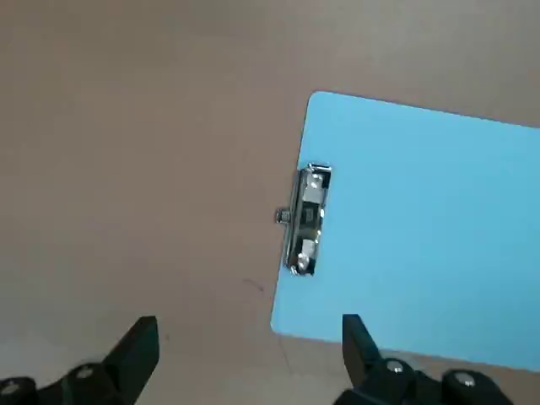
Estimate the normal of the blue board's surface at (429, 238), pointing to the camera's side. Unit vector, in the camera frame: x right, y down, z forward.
x=0.02, y=0.14, z=-0.99
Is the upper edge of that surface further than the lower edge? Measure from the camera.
No.
